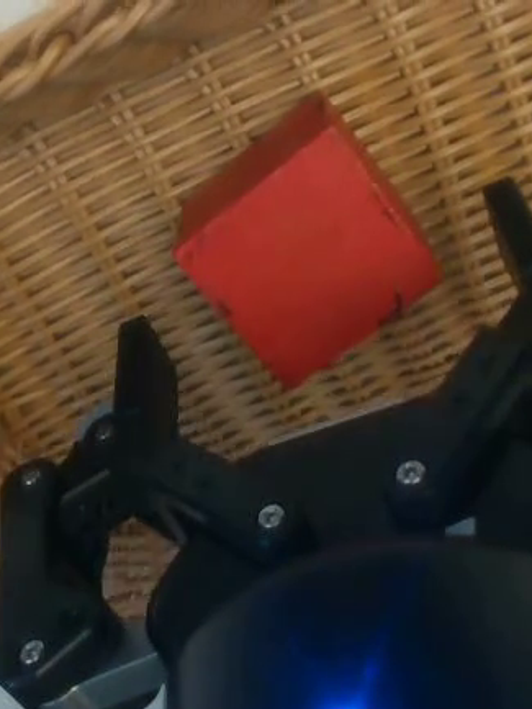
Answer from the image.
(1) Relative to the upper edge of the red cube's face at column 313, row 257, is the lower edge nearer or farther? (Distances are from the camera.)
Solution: Farther
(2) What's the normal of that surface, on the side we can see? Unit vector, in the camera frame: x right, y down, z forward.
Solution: (0.03, 0.50, -0.86)
